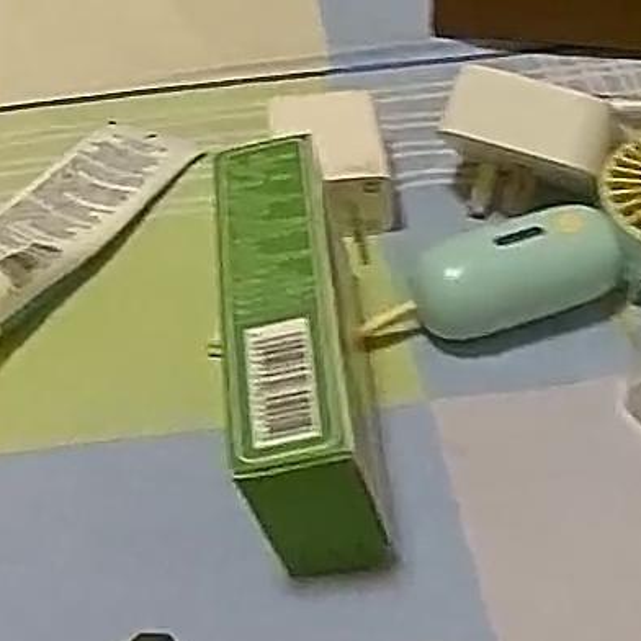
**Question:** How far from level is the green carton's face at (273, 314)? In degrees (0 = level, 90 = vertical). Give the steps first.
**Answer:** Normal (right, down, forward): (-0.18, -0.61, -0.77)
Up: (-0.04, -0.66, -0.75)
Result: 9 degrees

